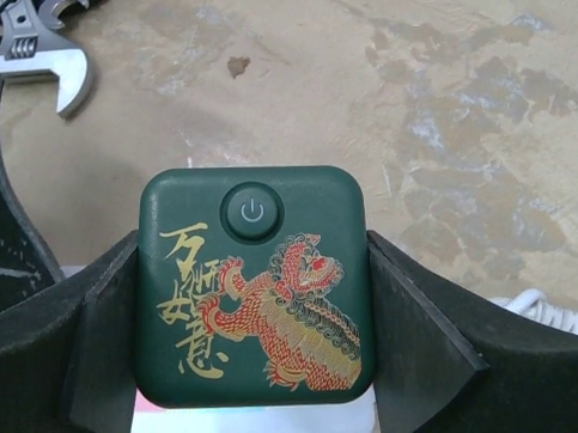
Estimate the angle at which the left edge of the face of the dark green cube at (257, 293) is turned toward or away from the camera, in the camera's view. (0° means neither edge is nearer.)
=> 0 deg.
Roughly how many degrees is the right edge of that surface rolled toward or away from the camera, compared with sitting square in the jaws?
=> 1 deg away.
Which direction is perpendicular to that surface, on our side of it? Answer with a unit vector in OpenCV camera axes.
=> (0.06, -0.23, -0.97)
